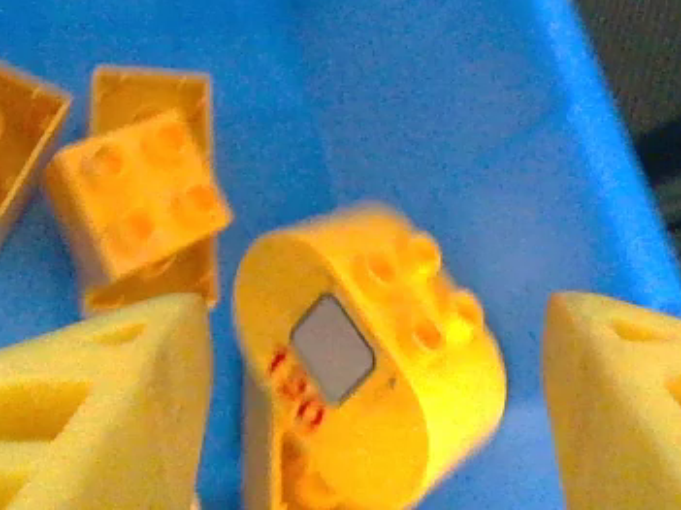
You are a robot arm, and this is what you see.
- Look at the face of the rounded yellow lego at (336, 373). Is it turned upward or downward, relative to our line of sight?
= Down.
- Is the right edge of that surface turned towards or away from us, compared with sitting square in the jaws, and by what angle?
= Towards by 40°.
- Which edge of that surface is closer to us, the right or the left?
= Right.
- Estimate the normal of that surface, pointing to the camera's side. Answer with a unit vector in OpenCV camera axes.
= (-0.68, 0.31, -0.67)
